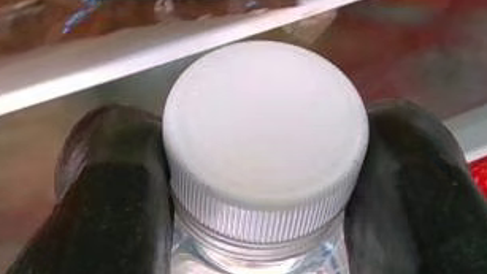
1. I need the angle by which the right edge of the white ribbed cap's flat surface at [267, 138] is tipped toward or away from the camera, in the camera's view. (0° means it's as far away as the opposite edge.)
2 deg away from the camera
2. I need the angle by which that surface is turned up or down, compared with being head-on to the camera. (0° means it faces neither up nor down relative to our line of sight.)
31 deg up
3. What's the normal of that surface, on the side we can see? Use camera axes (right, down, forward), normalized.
x=-0.01, y=-0.52, z=-0.86
